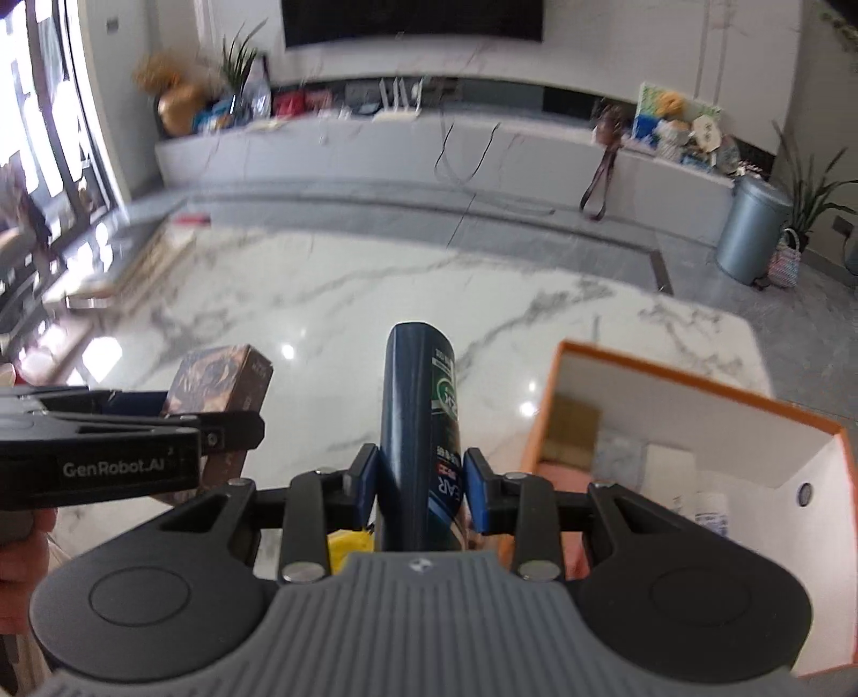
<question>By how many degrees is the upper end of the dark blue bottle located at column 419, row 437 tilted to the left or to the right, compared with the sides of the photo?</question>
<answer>0 deg.</answer>
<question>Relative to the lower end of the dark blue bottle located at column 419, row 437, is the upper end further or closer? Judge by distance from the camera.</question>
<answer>Further.</answer>
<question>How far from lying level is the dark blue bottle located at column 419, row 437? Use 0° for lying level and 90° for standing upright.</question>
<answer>13 deg.</answer>
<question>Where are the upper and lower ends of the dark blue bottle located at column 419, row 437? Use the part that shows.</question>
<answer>column 419, row 321 and column 420, row 551</answer>
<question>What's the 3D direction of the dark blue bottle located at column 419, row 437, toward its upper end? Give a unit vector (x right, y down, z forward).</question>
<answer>x=-0.02, y=-0.84, z=0.54</answer>
